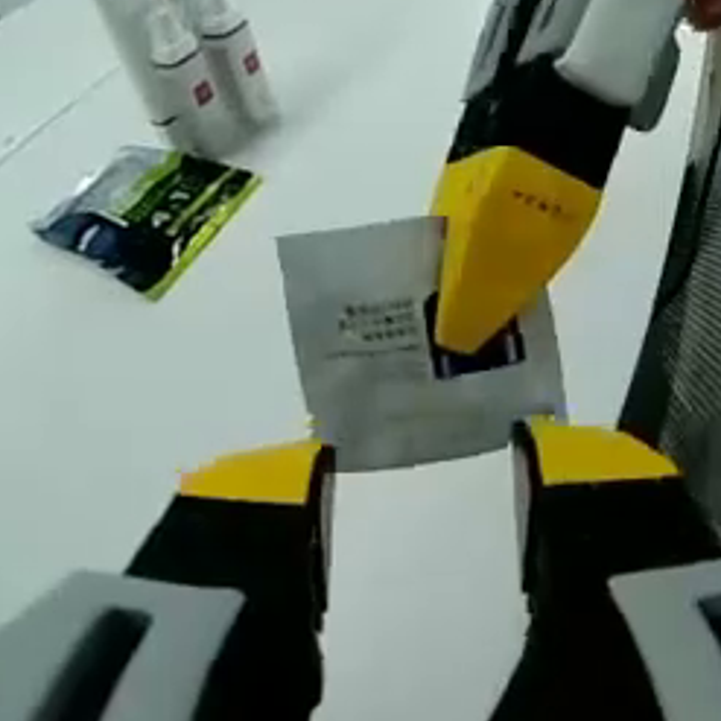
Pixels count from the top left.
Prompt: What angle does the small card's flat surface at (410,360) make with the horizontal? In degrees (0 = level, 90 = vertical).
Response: 43 degrees

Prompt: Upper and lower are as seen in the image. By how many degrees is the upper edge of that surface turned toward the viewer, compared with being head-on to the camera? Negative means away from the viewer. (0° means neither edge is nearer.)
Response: 7

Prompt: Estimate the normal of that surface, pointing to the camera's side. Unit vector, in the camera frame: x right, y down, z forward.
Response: [-0.02, 0.12, -0.99]

